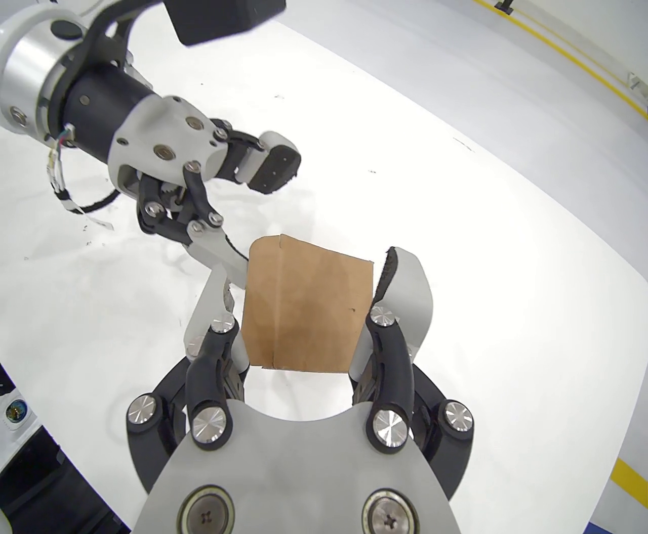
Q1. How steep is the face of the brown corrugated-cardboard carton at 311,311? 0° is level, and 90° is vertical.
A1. 27°

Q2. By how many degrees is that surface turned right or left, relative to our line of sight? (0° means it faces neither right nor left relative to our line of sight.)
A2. right by 29°

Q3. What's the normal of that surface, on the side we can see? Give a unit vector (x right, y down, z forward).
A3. (0.53, -0.13, -0.84)

